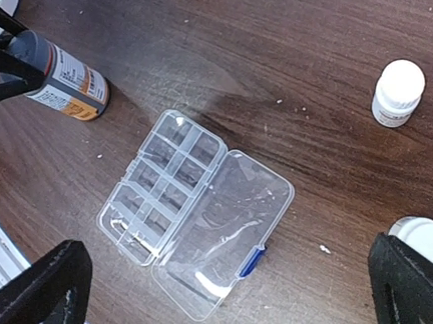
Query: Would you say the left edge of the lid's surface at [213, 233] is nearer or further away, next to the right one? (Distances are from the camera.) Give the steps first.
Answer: Normal (right, down, forward): (-0.31, -0.11, -0.94)
Result: Further away
